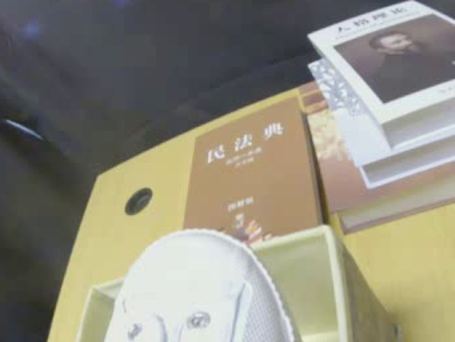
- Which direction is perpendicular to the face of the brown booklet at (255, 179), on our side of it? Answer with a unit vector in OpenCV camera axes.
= x=-0.54, y=-0.63, z=-0.56
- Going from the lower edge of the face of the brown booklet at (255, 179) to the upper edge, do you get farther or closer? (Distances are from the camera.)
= farther
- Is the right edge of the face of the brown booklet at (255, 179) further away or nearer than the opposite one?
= nearer
